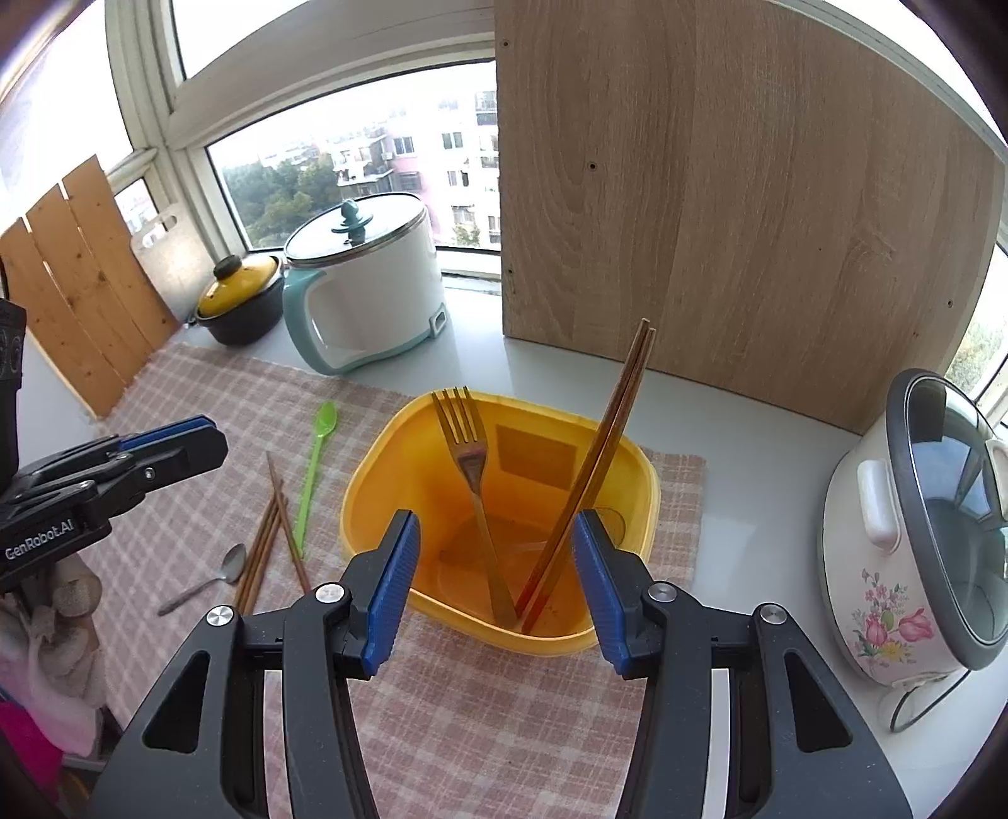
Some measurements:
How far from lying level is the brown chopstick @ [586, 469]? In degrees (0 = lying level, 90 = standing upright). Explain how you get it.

Ends: upper [646, 319]; lower [516, 615]
Axis, lower to upper (right, down, forward): (0.24, -0.86, -0.44)
Up: (-0.07, -0.62, -0.78)
Result: 60°

